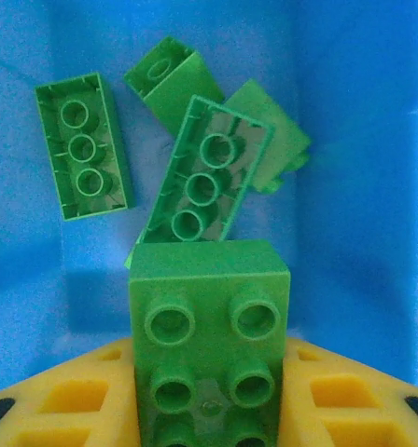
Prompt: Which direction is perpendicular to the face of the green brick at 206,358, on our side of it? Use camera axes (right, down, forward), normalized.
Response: [0.10, 0.23, -0.97]

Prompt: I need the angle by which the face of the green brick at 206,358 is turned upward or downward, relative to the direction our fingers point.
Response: upward by 12 degrees

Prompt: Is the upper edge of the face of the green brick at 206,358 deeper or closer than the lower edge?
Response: closer

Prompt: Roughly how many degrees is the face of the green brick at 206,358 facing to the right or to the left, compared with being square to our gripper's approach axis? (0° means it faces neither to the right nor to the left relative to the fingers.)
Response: to the right by 5 degrees

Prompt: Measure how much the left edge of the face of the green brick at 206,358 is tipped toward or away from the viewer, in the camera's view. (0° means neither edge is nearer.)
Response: toward the viewer by 6 degrees

